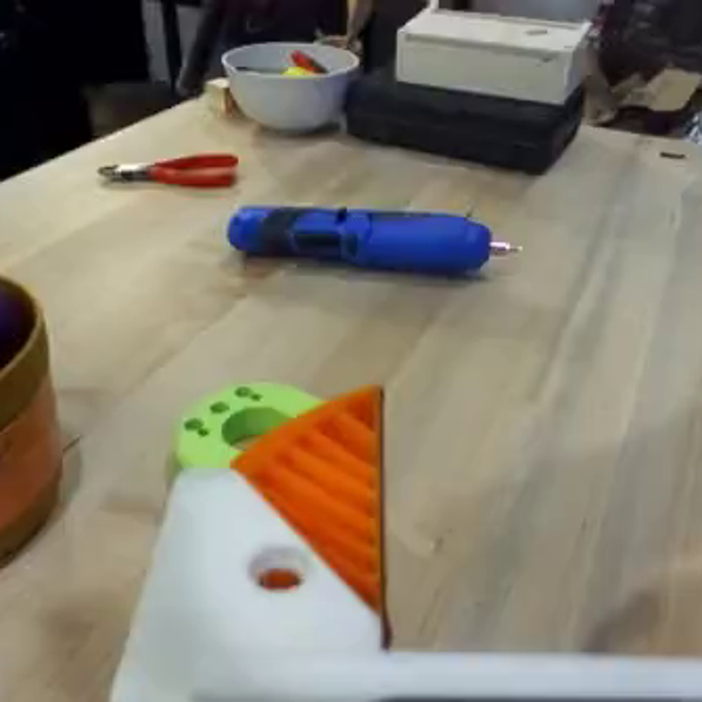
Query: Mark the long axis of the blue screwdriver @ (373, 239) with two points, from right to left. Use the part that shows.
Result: (516, 251) and (228, 227)
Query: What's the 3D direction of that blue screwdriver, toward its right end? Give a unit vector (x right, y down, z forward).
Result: x=0.98, y=0.10, z=-0.18
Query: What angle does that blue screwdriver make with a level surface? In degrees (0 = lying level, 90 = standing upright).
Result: 2 degrees.
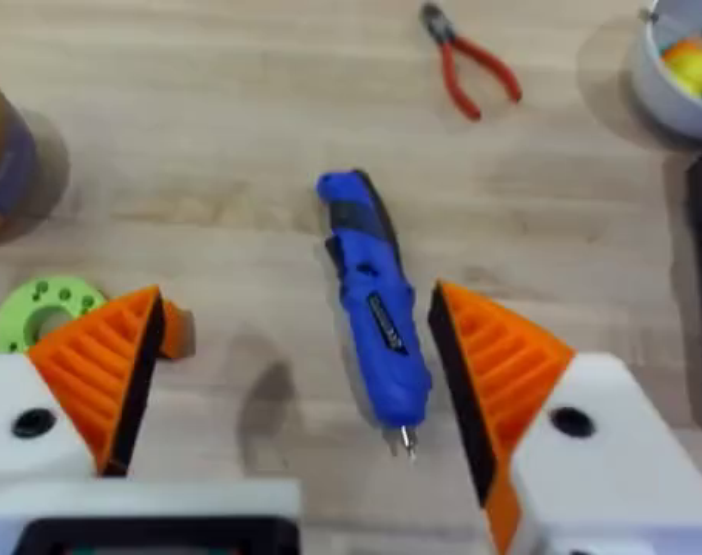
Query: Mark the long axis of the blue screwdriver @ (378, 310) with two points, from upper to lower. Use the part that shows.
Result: (345, 169) and (413, 458)
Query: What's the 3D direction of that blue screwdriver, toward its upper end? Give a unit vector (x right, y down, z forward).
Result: x=-0.20, y=-0.92, z=0.33
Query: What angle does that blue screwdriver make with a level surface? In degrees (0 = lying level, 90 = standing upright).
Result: 2 degrees.
